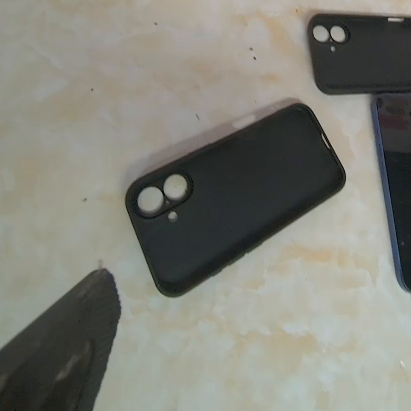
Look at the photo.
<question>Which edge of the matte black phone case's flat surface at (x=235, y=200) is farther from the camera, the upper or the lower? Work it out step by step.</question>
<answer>Normal (right, down, forward): [0.04, -0.14, -0.99]
Result: The upper edge</answer>
